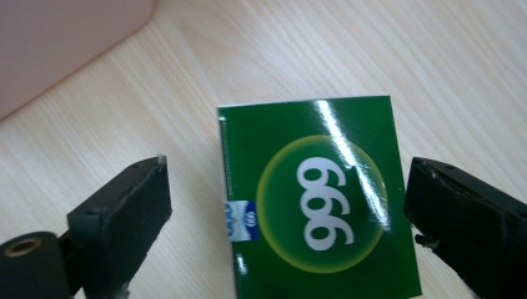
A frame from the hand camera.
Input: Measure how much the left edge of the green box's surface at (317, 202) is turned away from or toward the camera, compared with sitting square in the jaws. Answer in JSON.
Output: {"direction": "toward", "degrees": 6}
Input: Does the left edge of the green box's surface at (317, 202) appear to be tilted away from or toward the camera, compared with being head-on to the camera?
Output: toward
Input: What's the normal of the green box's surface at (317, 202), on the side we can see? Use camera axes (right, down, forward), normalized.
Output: x=0.11, y=-0.09, z=-0.99
